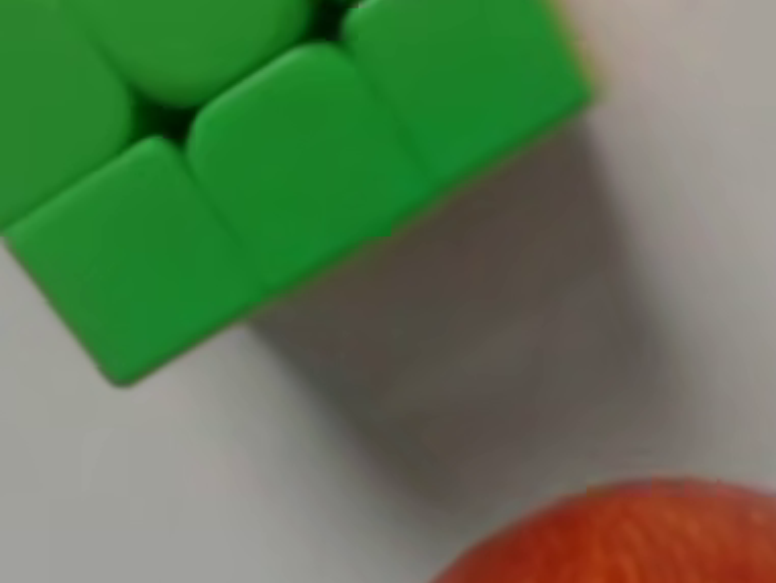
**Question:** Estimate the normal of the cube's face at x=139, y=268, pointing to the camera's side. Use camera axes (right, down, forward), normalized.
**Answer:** (-0.09, 0.25, -0.96)

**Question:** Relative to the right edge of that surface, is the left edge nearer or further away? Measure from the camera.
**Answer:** Further away

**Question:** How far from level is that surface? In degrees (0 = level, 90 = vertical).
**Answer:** 2 deg

